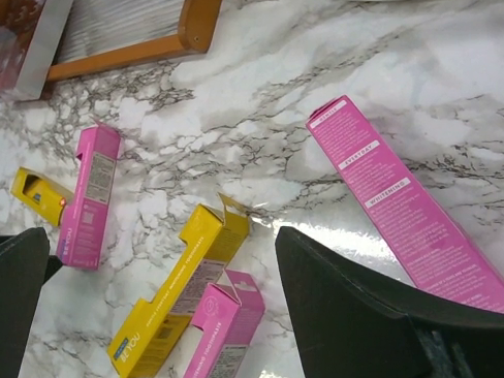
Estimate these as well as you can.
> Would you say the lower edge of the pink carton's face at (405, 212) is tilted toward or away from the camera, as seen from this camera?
toward the camera
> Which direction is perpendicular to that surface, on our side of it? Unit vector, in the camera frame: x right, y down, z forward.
(-0.50, -0.28, -0.82)
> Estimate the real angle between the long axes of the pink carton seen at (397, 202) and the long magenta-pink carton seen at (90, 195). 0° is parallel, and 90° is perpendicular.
33 deg
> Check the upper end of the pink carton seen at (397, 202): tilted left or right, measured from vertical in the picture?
left
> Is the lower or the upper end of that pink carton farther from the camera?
the upper end
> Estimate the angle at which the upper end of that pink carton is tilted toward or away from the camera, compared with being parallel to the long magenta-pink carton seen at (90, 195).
away from the camera by 6 deg
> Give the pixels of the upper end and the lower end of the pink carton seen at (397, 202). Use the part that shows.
(323, 106) and (486, 318)
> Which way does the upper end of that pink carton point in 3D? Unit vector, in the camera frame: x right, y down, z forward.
(-0.40, -0.77, 0.50)
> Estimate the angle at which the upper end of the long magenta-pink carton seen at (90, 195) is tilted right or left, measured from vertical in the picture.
right by 10 deg
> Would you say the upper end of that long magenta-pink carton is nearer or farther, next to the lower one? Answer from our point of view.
farther
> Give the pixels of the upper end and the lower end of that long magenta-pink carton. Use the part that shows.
(103, 124) and (77, 268)
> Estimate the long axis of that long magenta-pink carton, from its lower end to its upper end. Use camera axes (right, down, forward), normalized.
(0.08, -0.97, 0.24)
